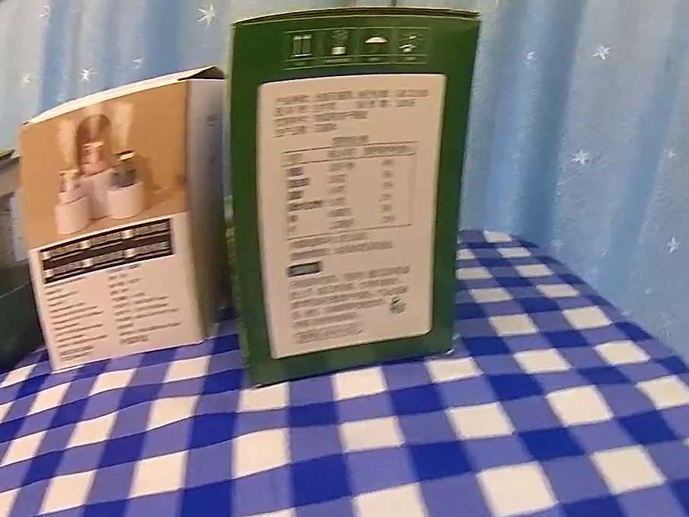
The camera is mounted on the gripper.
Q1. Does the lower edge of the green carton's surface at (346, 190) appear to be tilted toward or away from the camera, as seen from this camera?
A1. away

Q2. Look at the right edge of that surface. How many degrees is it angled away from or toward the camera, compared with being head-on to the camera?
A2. 7° away

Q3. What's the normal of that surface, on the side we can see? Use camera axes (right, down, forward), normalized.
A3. [0.13, 0.29, -0.95]

